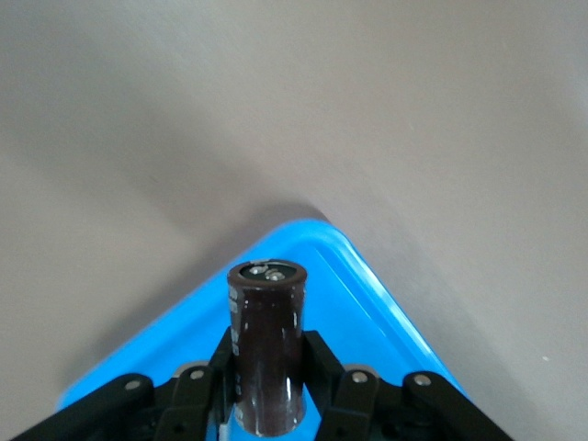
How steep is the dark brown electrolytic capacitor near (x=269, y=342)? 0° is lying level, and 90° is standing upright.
2°
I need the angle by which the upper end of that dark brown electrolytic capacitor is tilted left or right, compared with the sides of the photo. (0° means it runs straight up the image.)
2° left
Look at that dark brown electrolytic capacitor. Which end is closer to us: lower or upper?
Upper
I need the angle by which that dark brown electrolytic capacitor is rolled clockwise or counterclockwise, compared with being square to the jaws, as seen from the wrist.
0°
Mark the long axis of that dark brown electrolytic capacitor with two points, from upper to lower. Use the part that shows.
(x=266, y=260) and (x=272, y=436)
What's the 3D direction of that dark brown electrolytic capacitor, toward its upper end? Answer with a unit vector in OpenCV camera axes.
x=-0.02, y=-0.99, z=-0.16
